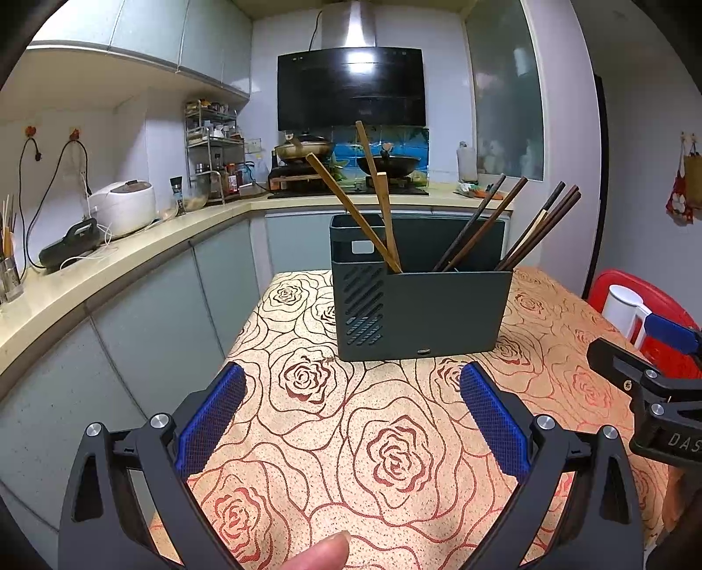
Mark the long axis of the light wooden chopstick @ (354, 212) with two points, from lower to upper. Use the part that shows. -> (399, 273) and (307, 154)
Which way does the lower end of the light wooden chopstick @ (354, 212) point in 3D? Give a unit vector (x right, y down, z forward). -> x=0.55, y=0.59, z=0.58
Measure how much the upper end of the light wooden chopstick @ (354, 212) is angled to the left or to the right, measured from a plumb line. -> 33 degrees left
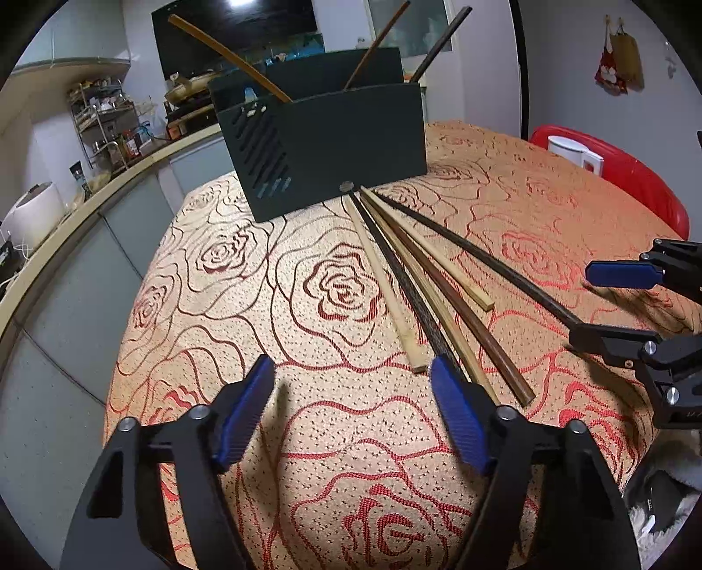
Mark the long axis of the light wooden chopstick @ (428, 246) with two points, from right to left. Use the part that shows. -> (491, 309) and (360, 188)
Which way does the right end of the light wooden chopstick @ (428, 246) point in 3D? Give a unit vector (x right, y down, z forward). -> x=0.34, y=0.59, z=-0.73
